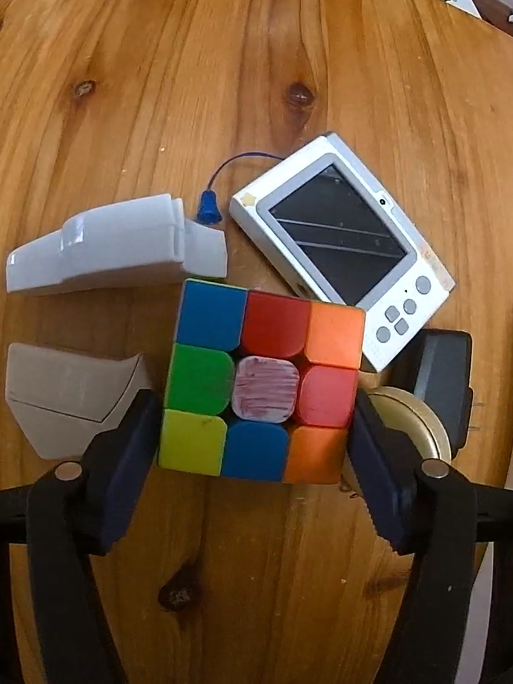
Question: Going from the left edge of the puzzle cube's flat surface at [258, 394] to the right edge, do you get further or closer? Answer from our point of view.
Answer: Further.

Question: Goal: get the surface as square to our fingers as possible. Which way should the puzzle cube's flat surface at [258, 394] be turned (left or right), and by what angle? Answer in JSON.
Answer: {"turn": "left", "degrees": 7}

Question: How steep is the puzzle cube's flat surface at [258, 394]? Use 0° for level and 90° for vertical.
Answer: 1 degree.

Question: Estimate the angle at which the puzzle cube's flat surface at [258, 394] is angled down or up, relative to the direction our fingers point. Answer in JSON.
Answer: {"direction": "up", "degrees": 21}

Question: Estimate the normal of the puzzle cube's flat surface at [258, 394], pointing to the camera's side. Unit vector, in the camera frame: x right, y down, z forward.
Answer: x=0.14, y=0.01, z=-0.99

